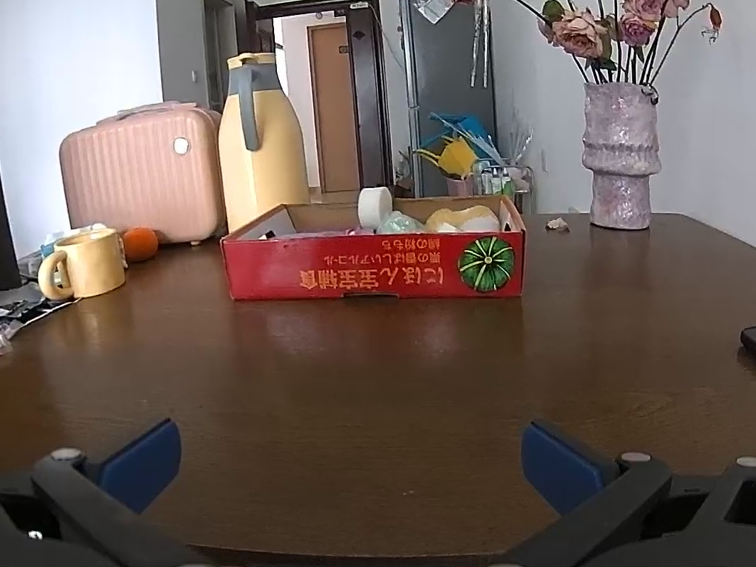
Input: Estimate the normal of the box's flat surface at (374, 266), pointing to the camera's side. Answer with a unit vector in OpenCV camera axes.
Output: (-0.13, 0.37, -0.92)
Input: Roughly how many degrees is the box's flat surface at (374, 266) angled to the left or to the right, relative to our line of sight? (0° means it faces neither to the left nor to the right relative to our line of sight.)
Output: 9 degrees left
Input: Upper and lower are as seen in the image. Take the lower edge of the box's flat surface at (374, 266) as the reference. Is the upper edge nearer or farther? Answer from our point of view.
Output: Nearer
